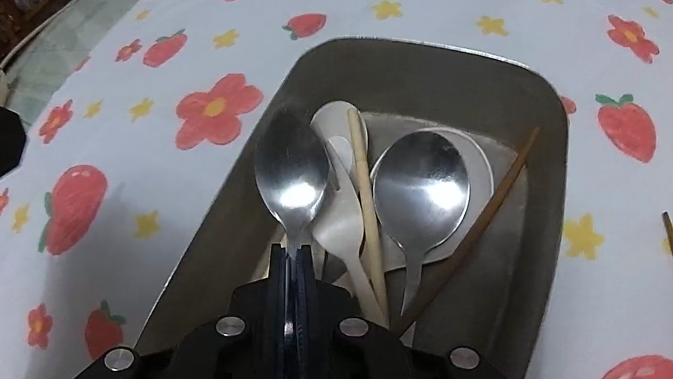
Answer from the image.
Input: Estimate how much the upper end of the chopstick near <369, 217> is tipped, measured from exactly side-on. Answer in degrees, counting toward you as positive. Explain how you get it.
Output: Ends: upper <351, 108>; lower <382, 326>
Axis, lower to upper (right, down, forward): x=-0.12, y=-0.94, z=0.31
Result: -14
